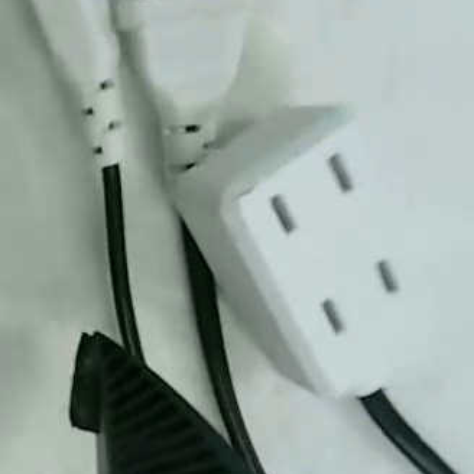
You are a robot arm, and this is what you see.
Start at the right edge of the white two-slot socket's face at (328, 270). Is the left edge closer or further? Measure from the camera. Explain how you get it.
Normal (right, down, forward): (0.48, 0.15, -0.86)
Result: Closer
